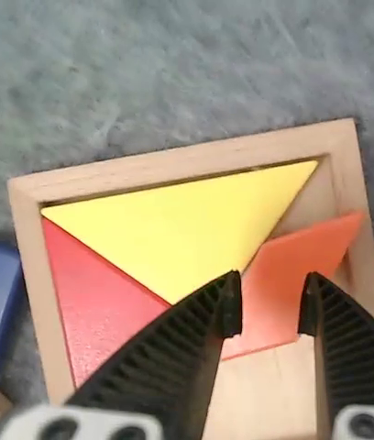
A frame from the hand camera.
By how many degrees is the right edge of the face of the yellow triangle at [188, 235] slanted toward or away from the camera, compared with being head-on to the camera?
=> Toward by 11 deg.
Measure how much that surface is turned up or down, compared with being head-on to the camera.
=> Down by 5 deg.
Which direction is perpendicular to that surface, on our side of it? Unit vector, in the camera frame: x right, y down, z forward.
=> [-0.19, 0.05, -0.98]
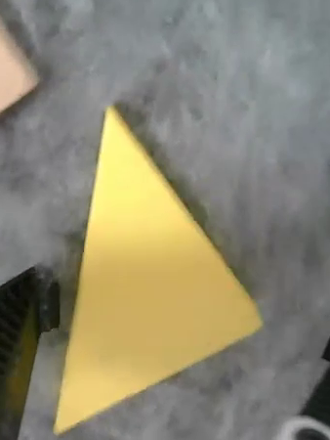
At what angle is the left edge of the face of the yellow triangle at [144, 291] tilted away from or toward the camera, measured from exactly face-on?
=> Toward by 7 deg.
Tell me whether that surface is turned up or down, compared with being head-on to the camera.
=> Down.
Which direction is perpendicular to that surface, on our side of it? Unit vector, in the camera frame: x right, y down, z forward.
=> [0.14, 0.46, -0.88]
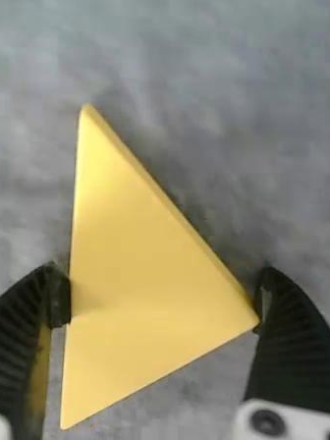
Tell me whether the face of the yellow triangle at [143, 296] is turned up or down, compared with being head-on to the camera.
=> Down.
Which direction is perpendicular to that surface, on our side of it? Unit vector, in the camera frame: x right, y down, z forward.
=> [-0.06, 0.47, -0.88]
